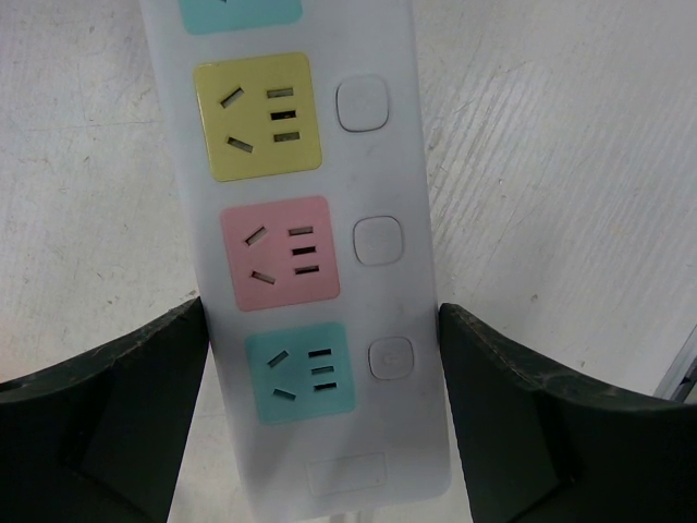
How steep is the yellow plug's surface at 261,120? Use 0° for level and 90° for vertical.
3 deg

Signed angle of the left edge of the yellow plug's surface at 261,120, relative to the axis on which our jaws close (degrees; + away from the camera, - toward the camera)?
-3

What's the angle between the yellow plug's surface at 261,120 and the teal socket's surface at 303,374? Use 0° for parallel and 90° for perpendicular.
2 deg

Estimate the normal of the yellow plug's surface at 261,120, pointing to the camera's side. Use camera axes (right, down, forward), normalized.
(0.06, 0.20, -0.98)

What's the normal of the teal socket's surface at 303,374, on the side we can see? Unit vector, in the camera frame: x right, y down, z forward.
(0.09, 0.20, -0.98)

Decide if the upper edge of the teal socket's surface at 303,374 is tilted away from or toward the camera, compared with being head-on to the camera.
toward the camera

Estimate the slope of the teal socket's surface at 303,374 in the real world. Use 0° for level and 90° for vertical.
5 deg

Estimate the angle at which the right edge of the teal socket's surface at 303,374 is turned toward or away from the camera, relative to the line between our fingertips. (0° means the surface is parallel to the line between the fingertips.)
away from the camera by 5 deg

